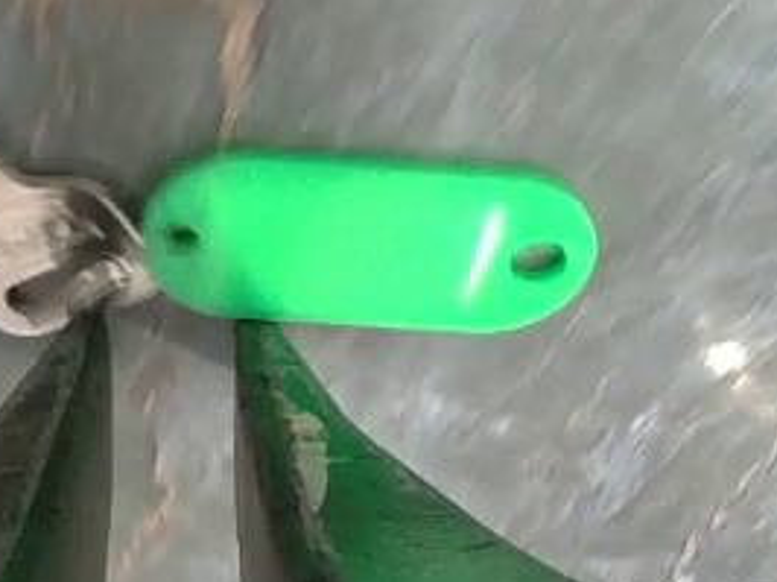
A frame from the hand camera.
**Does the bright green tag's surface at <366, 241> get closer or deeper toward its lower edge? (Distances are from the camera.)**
Deeper.

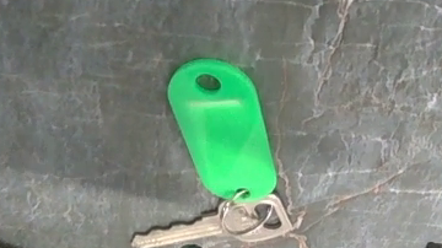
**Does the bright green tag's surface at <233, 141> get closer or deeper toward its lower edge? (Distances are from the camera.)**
Deeper.

